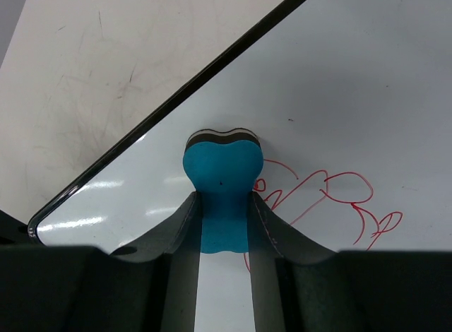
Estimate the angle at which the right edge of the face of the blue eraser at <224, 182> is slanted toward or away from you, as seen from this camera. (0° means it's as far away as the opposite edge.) away by 5 deg
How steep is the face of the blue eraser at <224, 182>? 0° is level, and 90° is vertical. 40 deg
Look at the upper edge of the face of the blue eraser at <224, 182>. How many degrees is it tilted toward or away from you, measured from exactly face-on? toward by 32 deg
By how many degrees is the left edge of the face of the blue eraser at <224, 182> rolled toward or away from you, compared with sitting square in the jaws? toward by 5 deg
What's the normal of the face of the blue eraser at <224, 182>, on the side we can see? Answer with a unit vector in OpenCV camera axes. (0.08, 0.47, -0.88)
